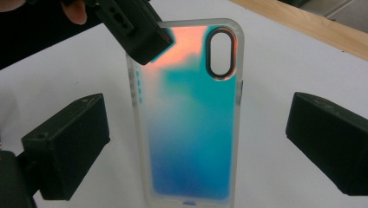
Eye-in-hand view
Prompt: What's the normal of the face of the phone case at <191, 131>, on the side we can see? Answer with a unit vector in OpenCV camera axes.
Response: x=-0.13, y=0.30, z=-0.94

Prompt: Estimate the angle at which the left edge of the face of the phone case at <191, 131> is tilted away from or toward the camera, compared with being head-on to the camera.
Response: 6 degrees away from the camera

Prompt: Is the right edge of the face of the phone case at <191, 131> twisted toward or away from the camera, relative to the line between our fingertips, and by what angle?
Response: 8 degrees toward the camera

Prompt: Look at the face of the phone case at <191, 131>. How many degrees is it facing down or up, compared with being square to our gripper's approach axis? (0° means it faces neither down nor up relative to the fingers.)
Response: 1 degree down

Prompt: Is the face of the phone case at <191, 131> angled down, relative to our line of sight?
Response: yes

